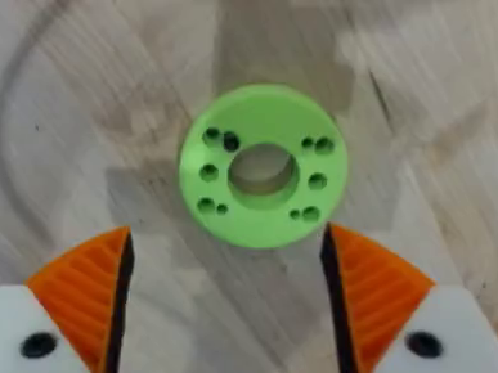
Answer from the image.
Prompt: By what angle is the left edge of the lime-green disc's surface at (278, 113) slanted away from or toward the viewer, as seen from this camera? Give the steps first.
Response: Normal (right, down, forward): (0.06, 0.37, -0.93)
Result: toward by 7 degrees

